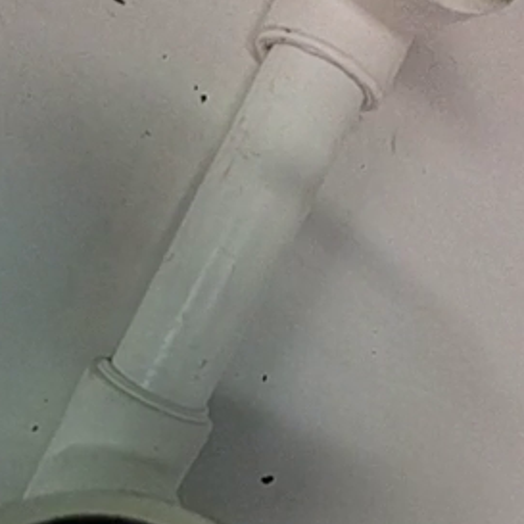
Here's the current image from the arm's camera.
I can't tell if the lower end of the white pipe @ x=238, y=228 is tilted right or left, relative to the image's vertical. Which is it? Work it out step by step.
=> Ends: lower x=153, y=395; upper x=322, y=59
Result: Left
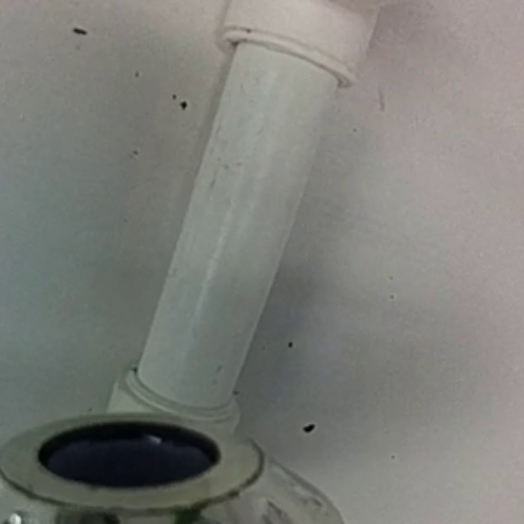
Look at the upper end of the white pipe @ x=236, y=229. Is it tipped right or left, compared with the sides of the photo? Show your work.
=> Ends: upper x=288, y=53; lower x=180, y=404
Result: Right
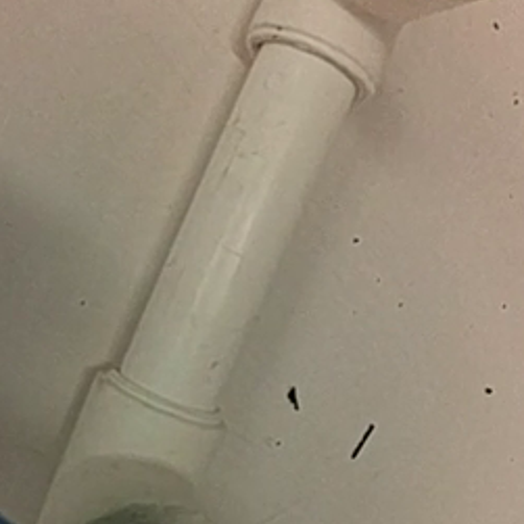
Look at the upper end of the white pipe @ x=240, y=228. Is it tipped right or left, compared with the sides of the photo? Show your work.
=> Ends: upper x=311, y=54; lower x=170, y=401
Result: Right
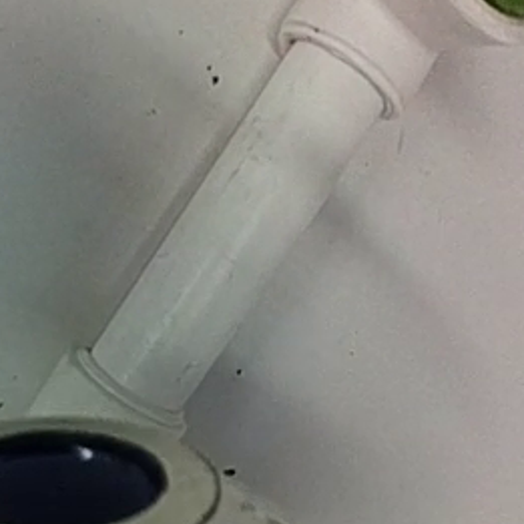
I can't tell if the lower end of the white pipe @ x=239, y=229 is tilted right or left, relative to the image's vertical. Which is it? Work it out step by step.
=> Ends: lower x=128, y=391; upper x=348, y=65
Result: Left
